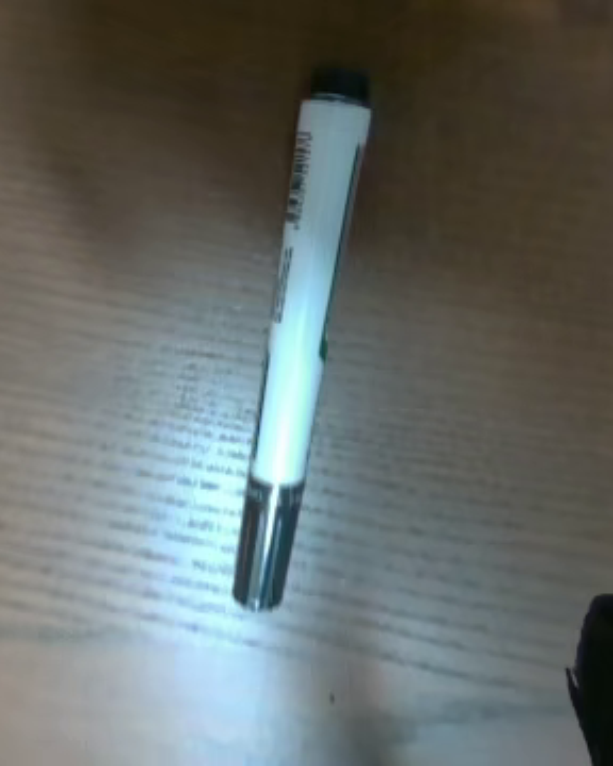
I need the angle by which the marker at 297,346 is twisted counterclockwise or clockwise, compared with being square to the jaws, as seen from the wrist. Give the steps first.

Ends: upper 340,69; lower 254,610
Axis, lower to upper (right, down, forward): (0.16, -0.94, -0.30)
Fingers: (-0.07, -0.44, 0.90)
Result: 7 degrees clockwise.

